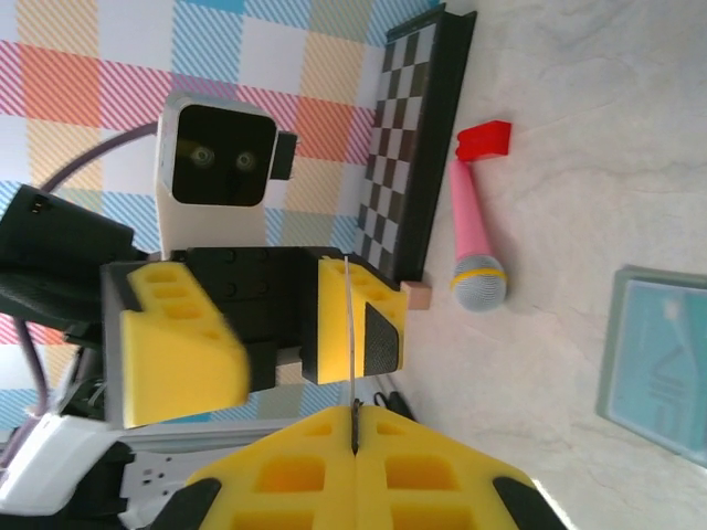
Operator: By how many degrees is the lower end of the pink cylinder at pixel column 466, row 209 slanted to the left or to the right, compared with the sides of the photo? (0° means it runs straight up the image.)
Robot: Right by 9°.
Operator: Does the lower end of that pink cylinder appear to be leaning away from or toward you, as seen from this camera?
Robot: Toward.
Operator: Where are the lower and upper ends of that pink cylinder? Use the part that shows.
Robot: column 473, row 258 and column 458, row 159
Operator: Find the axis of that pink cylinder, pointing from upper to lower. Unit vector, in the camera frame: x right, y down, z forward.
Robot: (-0.02, 0.84, -0.55)
